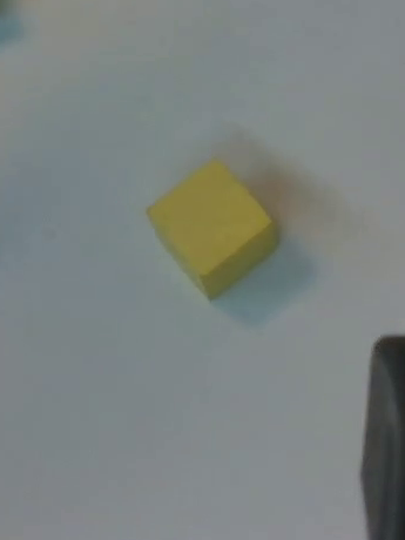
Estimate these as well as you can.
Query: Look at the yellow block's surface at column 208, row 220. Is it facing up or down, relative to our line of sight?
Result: Up.
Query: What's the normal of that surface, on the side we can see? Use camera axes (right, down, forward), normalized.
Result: x=-0.09, y=-0.26, z=-0.96
